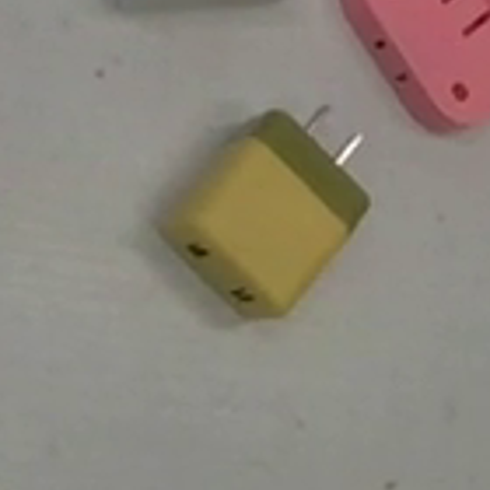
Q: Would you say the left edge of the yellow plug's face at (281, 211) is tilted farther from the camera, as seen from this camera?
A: no
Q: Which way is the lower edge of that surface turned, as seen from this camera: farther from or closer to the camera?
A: closer
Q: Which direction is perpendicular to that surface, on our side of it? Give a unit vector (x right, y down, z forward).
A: x=0.38, y=-0.11, z=-0.92
